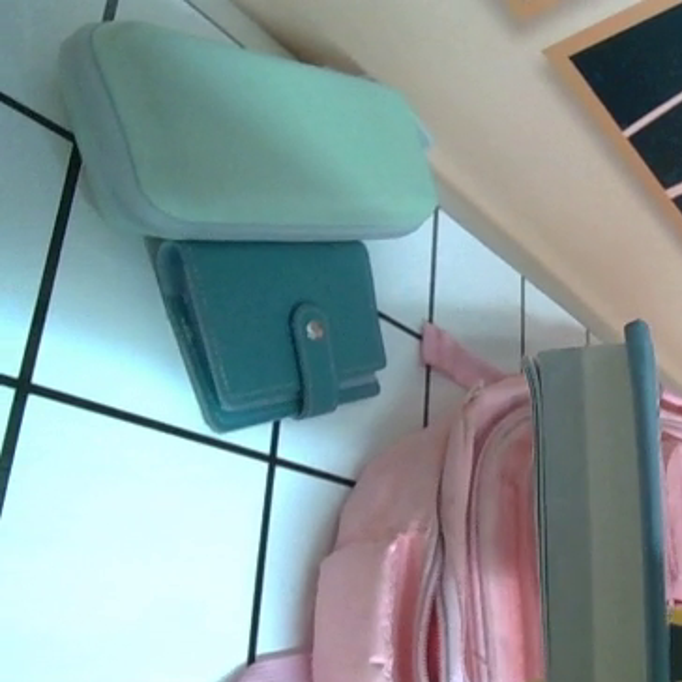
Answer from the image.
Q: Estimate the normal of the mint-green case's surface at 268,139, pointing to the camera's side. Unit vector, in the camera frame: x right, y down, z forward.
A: [0.68, -0.24, -0.70]
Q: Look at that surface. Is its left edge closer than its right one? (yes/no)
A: yes
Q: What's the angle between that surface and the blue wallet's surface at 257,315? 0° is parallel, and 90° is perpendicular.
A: 3 degrees
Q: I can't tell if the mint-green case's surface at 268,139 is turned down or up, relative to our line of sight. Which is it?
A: up
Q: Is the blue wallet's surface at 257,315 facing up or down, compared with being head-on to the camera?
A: up
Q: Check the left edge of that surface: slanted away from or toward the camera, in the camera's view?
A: toward
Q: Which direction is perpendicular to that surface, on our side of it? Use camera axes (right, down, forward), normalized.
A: [0.68, -0.18, -0.71]
